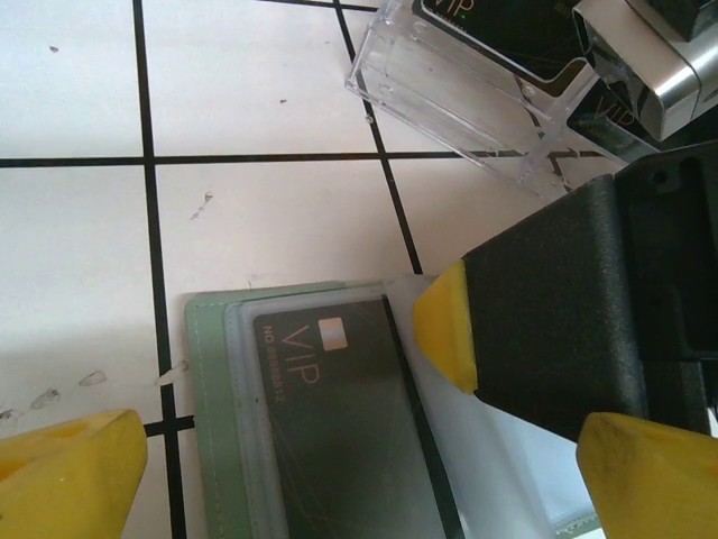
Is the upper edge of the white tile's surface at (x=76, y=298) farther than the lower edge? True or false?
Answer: true
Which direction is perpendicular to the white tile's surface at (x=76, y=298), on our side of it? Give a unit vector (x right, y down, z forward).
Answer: x=0.28, y=-0.41, z=-0.87
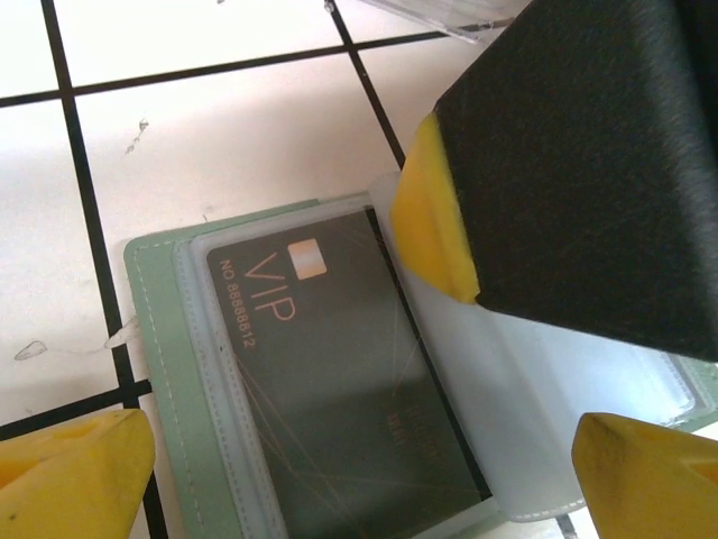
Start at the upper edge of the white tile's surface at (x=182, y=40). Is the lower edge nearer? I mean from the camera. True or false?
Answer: true
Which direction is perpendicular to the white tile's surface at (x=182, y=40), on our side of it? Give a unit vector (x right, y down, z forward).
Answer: x=0.16, y=-0.35, z=-0.92
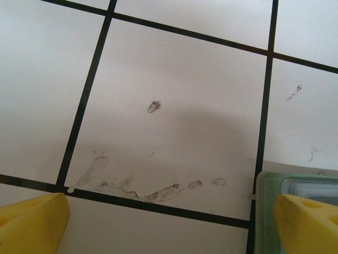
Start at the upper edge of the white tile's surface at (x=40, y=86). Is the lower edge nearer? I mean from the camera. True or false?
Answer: true
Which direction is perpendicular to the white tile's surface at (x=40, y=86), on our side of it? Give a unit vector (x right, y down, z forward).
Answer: x=0.11, y=-0.19, z=-0.98
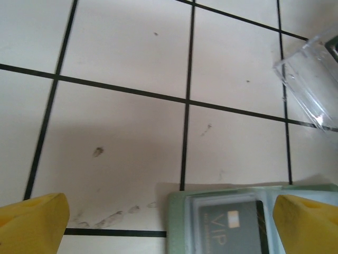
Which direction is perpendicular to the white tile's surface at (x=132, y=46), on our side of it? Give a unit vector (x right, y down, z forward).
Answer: x=0.27, y=-0.23, z=-0.93
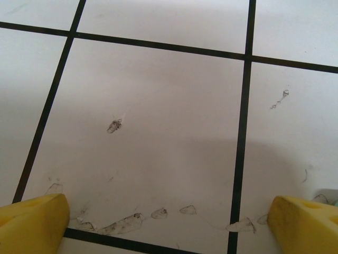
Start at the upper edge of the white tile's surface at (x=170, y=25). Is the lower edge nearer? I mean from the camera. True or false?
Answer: true
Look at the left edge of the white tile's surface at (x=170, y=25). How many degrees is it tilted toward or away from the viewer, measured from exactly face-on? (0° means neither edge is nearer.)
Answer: away by 1 deg
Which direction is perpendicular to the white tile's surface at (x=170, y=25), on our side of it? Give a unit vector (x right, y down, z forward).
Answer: x=-0.02, y=-0.25, z=-0.97
